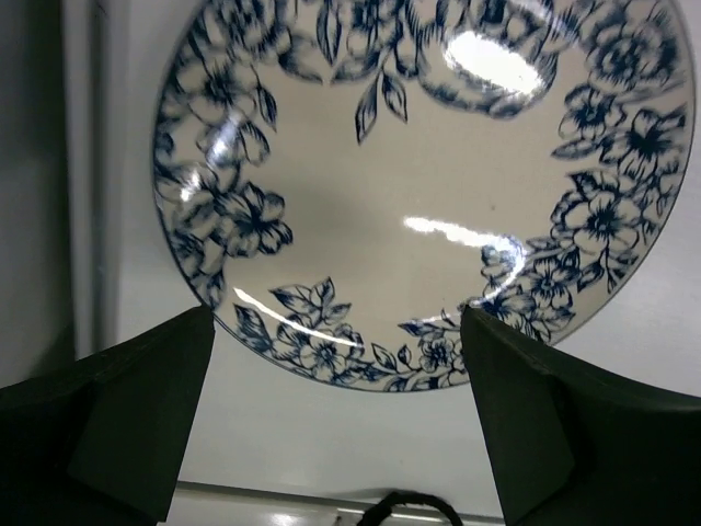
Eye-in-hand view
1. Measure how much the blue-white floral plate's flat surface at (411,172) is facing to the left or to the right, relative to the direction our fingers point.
3 deg right.
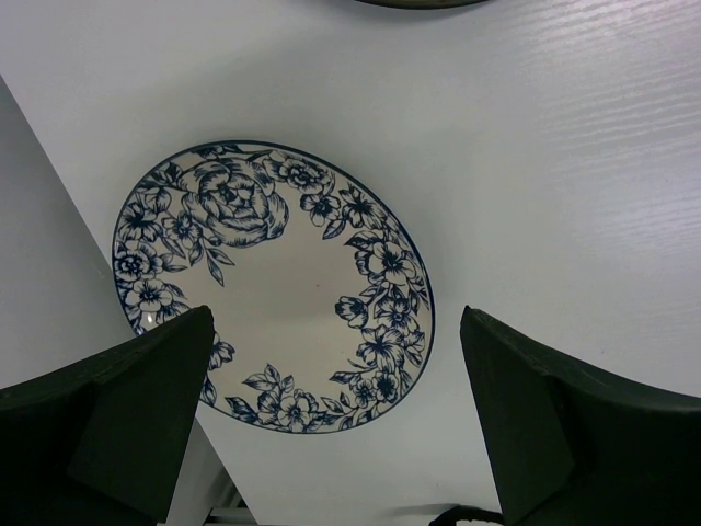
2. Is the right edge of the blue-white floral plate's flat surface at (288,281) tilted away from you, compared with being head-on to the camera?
No.
